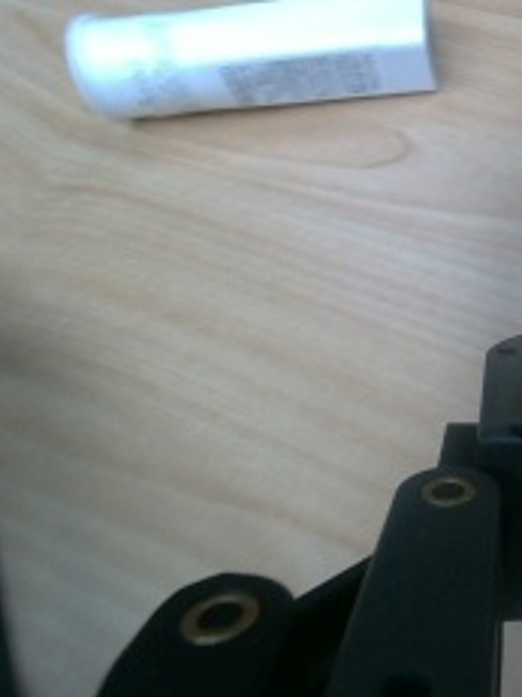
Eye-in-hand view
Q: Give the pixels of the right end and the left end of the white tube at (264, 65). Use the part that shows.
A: (433, 57) and (70, 75)
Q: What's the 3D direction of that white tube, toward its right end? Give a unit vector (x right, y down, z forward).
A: (0.94, -0.06, -0.35)
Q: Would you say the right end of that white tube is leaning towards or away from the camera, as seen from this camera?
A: towards the camera
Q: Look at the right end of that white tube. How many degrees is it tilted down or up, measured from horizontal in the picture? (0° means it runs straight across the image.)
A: 3 deg up
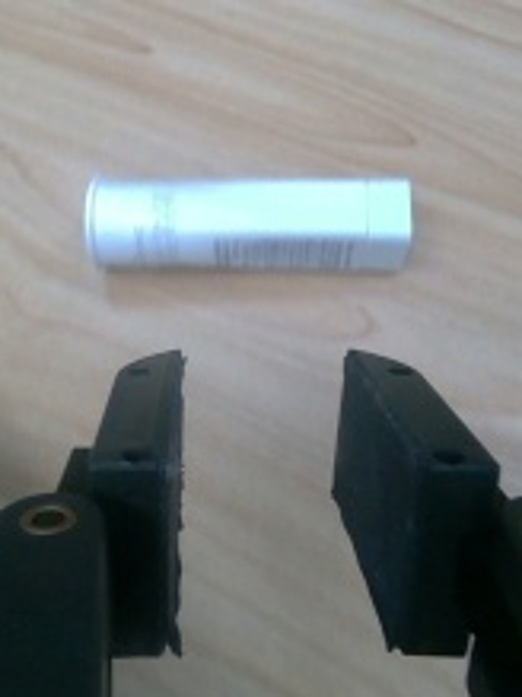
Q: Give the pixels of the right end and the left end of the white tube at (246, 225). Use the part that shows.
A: (413, 225) and (85, 225)
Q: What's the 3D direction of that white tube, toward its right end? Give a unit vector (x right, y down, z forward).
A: (1.00, 0.02, 0.00)
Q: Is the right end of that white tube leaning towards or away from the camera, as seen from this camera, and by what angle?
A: 2 deg towards the camera
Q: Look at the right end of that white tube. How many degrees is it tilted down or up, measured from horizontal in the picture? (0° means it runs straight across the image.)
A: 0 deg
